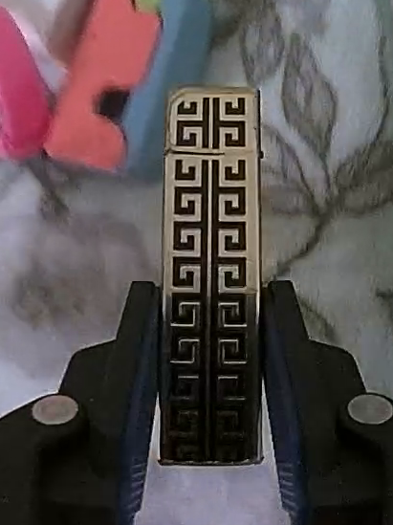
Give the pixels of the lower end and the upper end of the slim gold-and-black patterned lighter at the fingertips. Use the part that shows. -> (209, 467) and (210, 86)
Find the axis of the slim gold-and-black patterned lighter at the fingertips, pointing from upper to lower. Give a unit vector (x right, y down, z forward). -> (-0.01, 0.99, -0.16)
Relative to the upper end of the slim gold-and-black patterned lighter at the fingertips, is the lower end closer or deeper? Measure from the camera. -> Closer.
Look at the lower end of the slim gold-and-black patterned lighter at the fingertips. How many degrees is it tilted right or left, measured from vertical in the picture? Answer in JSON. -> {"direction": "none", "degrees": 0}
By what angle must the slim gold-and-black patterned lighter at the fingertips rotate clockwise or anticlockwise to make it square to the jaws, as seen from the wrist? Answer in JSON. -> {"turn": "none", "degrees": 0}
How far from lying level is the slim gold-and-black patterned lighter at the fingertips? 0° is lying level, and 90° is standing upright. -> 2 degrees.
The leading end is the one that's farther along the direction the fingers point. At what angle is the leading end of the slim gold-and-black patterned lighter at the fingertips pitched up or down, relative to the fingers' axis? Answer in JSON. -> {"direction": "up", "degrees": 55}
